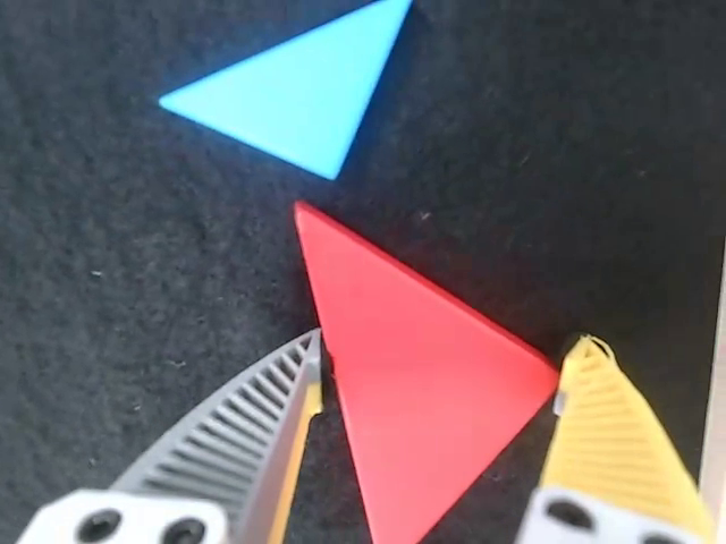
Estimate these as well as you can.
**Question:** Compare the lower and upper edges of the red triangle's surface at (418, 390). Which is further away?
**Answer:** lower

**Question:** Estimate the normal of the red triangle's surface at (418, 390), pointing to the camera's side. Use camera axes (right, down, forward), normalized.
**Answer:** [-0.01, 0.37, -0.93]

